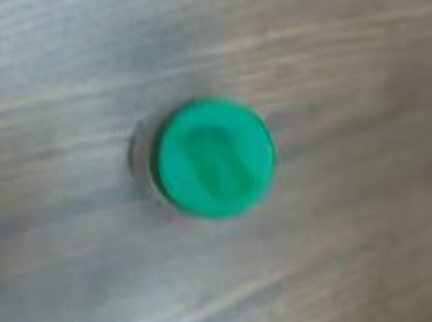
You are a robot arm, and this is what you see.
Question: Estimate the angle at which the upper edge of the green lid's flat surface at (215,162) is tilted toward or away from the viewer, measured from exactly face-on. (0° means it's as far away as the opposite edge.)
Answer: Toward the viewer by 4 deg

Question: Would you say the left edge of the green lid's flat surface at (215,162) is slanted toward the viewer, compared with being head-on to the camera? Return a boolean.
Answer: True

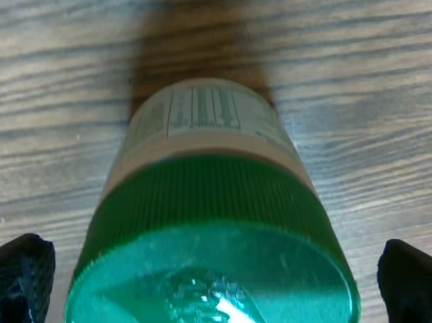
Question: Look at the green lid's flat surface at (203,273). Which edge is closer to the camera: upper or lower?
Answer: The upper edge

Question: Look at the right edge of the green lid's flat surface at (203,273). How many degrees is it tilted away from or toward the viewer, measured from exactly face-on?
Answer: Away from the viewer by 1 deg

